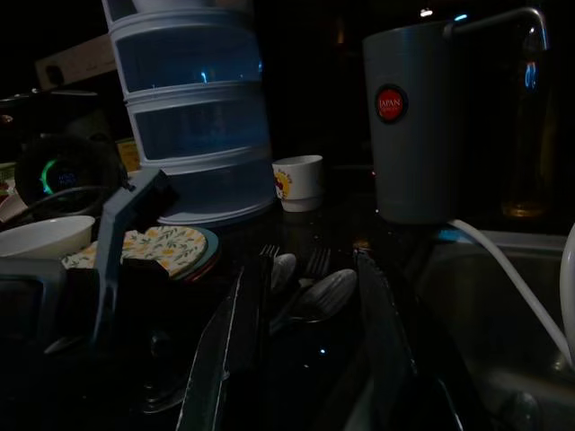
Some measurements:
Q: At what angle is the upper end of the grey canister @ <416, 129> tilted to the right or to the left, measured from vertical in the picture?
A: 2 deg to the left
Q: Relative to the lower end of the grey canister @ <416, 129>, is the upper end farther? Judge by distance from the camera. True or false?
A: false
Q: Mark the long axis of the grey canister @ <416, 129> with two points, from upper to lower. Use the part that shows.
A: <412, 24> and <419, 224>
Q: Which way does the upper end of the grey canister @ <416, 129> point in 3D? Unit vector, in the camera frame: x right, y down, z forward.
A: x=-0.15, y=-0.92, z=-0.36
